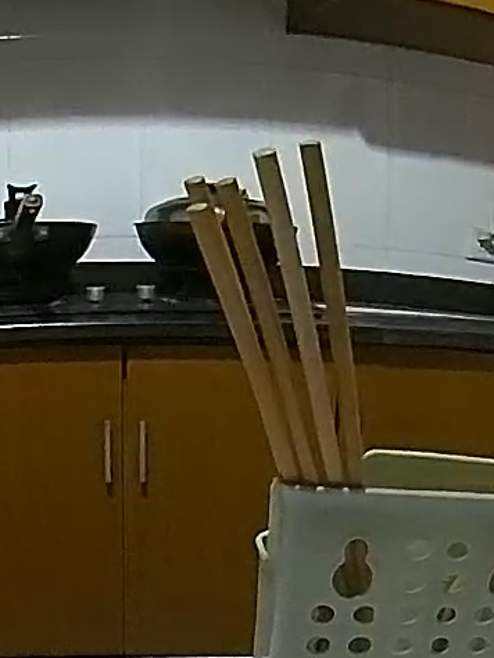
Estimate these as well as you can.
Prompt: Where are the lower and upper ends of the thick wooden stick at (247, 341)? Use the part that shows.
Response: (292, 482) and (198, 201)

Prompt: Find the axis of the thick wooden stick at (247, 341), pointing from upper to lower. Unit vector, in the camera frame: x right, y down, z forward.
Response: x=0.27, y=0.86, z=0.44

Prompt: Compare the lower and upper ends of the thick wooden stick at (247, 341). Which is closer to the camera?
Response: the upper end

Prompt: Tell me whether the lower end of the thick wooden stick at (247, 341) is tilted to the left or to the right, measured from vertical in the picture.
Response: to the right

